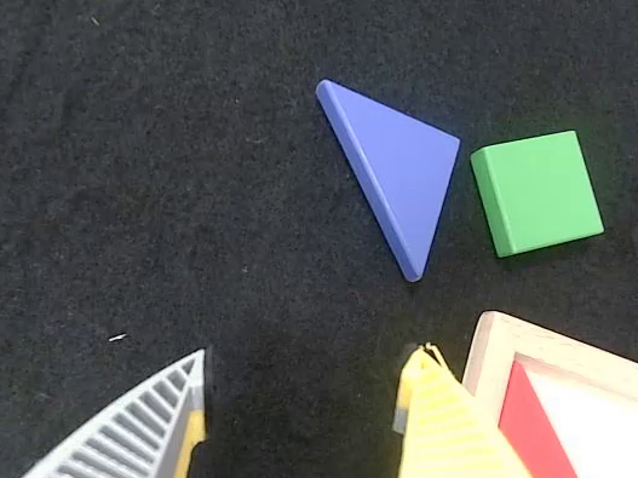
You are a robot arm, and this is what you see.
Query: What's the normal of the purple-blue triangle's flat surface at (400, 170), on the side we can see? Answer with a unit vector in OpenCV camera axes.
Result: x=0.33, y=-0.22, z=-0.92
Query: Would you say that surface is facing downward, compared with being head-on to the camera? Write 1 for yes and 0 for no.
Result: 0
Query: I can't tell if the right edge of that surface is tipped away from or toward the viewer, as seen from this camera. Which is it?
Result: away from the viewer
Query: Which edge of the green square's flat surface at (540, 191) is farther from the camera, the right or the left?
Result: the right edge
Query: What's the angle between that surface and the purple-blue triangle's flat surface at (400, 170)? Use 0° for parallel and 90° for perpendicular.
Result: 3 degrees
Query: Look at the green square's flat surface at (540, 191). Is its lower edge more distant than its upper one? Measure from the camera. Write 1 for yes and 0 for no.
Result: 0
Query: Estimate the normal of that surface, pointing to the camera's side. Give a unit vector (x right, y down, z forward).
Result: x=0.30, y=-0.17, z=-0.94
